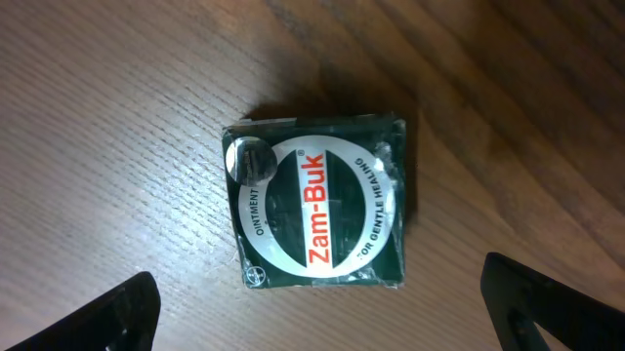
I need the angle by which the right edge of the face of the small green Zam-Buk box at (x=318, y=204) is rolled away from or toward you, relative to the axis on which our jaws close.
2° toward
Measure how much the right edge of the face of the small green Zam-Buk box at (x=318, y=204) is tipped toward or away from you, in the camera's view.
1° toward
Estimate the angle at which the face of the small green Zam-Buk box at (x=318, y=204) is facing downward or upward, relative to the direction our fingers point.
10° up
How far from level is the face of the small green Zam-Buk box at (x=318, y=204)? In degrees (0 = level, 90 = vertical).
3°
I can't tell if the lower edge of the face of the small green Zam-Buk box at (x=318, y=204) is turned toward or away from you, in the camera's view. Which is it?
Away
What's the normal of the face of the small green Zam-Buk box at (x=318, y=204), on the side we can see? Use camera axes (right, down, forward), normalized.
x=-0.03, y=0.26, z=-0.96
